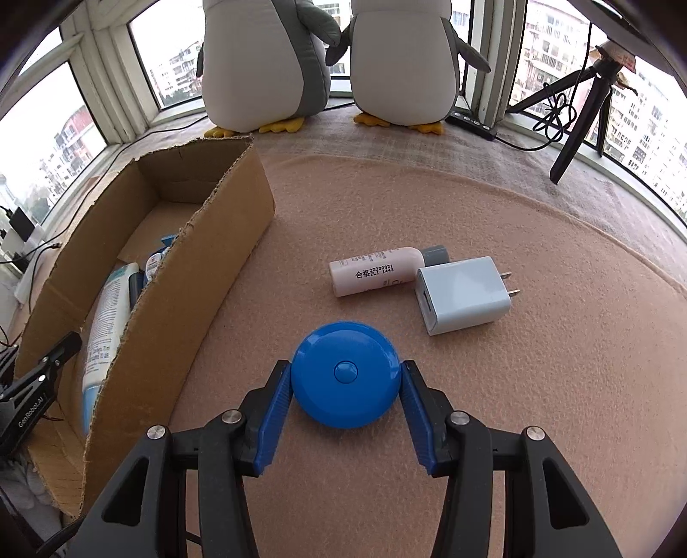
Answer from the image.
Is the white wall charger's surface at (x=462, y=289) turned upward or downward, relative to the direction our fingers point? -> upward
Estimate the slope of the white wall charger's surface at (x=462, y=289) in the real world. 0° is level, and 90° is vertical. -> 1 deg
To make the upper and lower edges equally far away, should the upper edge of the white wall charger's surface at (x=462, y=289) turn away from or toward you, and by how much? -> turn it toward me by 30 deg
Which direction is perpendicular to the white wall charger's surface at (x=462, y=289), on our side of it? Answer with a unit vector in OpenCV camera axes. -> [-0.08, -0.51, -0.85]
